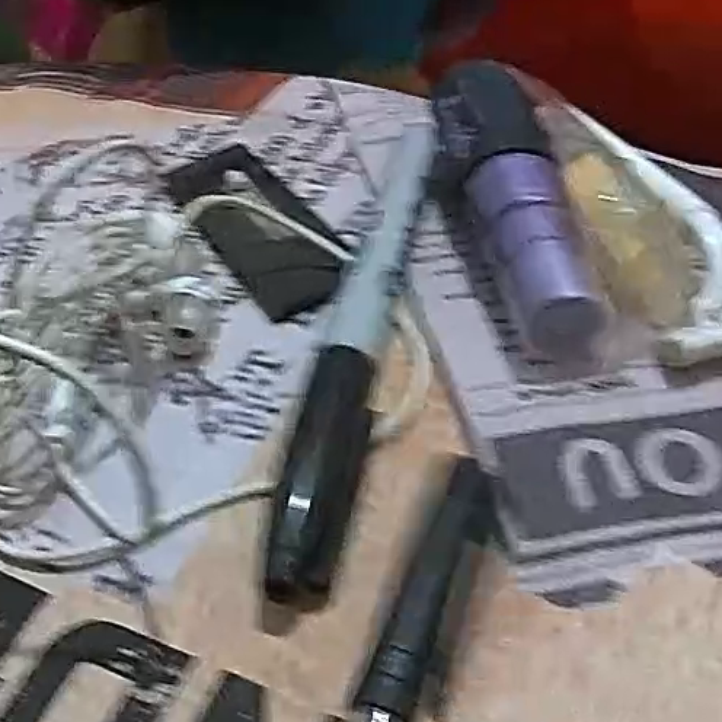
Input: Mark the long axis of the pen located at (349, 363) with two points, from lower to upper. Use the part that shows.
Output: (282, 603) and (420, 126)
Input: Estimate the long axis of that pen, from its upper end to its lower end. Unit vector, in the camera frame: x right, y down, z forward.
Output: (-0.20, 0.72, -0.66)
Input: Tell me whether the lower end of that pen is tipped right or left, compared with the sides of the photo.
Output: left
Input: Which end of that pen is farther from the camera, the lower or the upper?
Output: upper
